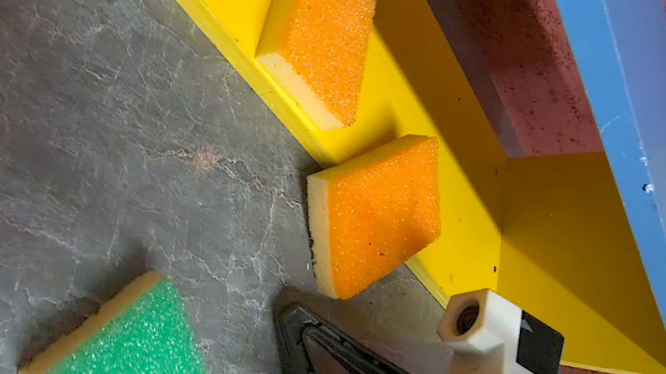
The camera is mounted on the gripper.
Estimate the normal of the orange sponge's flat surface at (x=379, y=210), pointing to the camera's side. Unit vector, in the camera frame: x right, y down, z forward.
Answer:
(0.81, 0.05, -0.58)
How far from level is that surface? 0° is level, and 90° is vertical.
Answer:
9°
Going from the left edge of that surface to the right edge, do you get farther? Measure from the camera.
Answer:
yes
